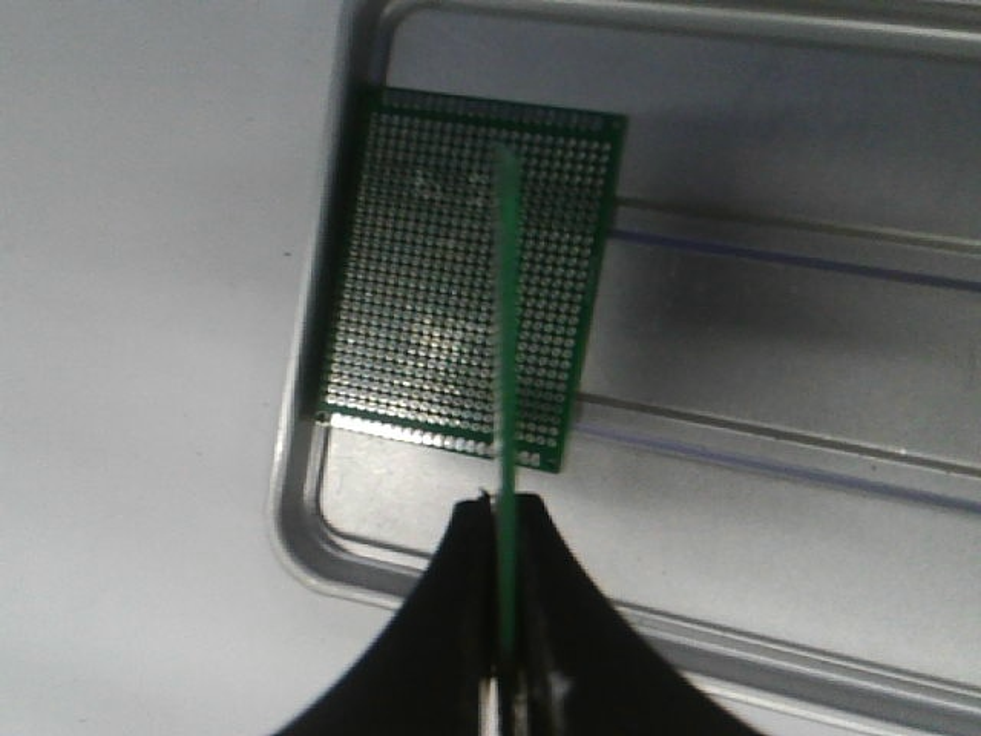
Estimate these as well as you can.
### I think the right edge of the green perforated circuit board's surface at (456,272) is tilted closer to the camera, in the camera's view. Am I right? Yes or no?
Yes.

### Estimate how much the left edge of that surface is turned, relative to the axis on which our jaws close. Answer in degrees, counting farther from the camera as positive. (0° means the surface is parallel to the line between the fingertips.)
11

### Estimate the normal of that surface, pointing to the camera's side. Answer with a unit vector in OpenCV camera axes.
x=-0.19, y=0.08, z=-0.98

